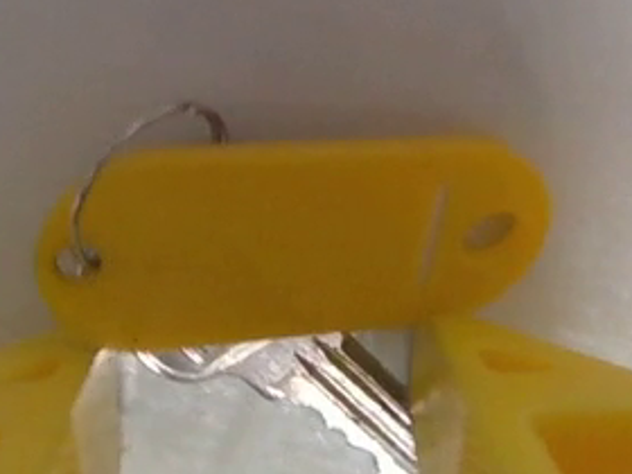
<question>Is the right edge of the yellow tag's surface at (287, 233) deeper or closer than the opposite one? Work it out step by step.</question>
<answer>Normal (right, down, forward): x=0.18, y=0.48, z=-0.86
Result: deeper</answer>
